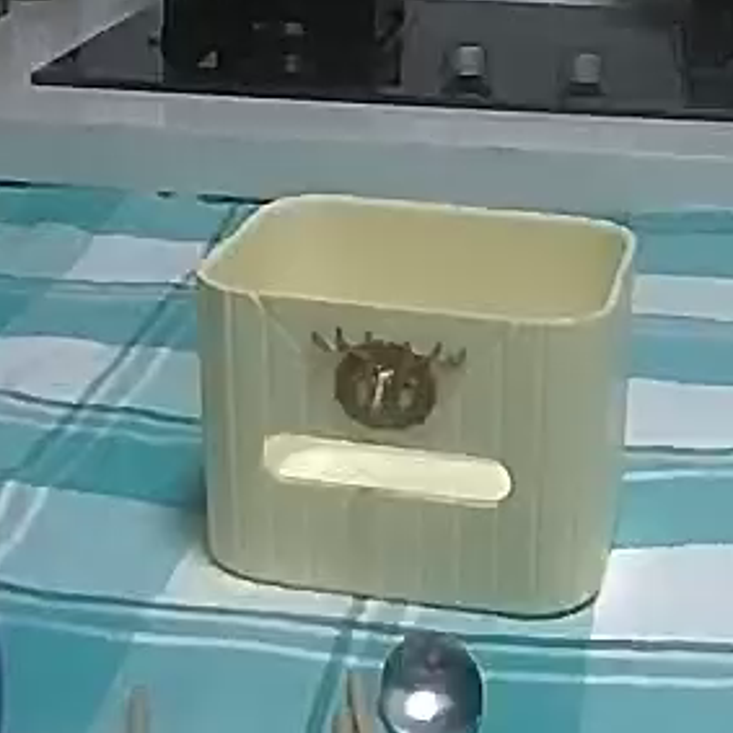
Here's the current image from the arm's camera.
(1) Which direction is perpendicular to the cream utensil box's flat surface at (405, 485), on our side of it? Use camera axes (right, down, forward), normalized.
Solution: x=-0.26, y=0.37, z=-0.89
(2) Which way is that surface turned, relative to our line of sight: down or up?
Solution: down
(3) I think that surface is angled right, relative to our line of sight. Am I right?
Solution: no
